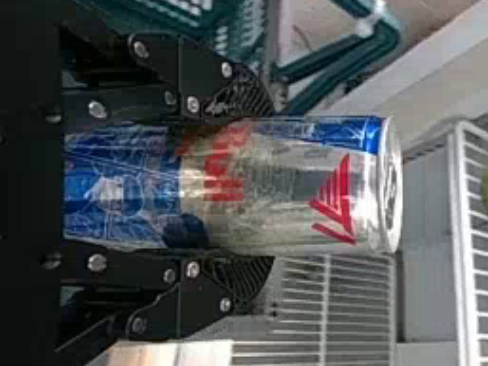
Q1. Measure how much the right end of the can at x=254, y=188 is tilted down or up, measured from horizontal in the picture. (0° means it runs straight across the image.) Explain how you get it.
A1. Ends: right x=402, y=189; left x=63, y=188
Result: 0 degrees.

